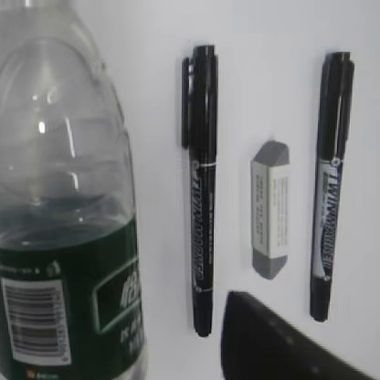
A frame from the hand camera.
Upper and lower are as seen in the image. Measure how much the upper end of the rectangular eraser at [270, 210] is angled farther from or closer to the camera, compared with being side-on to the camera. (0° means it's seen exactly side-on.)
20° closer to the camera
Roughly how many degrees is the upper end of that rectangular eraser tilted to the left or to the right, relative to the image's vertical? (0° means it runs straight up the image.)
0°
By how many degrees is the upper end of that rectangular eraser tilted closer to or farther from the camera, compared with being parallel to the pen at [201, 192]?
1° farther from the camera
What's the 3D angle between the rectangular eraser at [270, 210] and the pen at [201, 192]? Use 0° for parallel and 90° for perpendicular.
2°
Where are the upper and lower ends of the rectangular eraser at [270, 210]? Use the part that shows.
[269, 142] and [270, 279]
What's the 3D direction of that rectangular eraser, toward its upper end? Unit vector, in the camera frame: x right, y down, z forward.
(-0.06, -0.95, -0.30)
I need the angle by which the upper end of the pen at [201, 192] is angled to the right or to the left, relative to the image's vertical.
1° to the left
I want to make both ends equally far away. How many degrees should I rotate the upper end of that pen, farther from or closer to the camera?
turn it 21° farther from the camera
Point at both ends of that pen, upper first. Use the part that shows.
[199, 46] and [203, 336]
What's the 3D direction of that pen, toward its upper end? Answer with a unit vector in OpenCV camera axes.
(-0.02, -0.95, -0.31)
